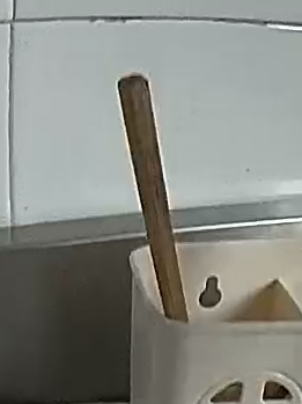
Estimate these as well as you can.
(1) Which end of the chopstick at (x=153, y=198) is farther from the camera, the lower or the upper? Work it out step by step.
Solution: Ends: upper (x=132, y=74); lower (x=177, y=323)
Axis, lower to upper (right, down, forward): x=-0.14, y=-0.73, z=-0.66
Result: Lower.
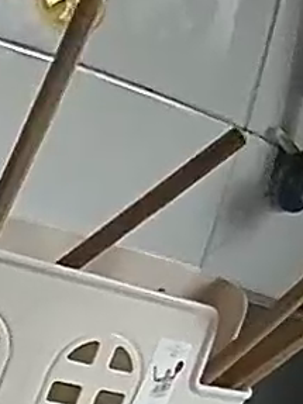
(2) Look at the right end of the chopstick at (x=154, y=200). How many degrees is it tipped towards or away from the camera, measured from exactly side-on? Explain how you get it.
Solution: Ends: right (x=244, y=132); left (x=63, y=269)
Axis, left to right (right, down, forward): x=0.79, y=-0.60, z=-0.12
Result: Towards by 7°.
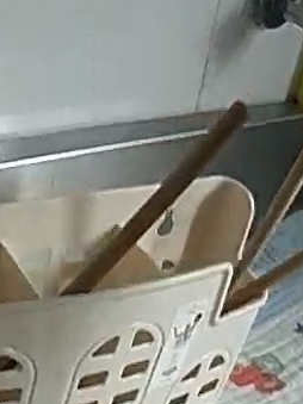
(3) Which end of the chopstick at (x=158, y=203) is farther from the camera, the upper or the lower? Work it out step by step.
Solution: Ends: upper (x=245, y=104); lower (x=68, y=300)
Axis, lower to upper (right, down, forward): x=0.64, y=-0.70, z=-0.30
Result: Lower.
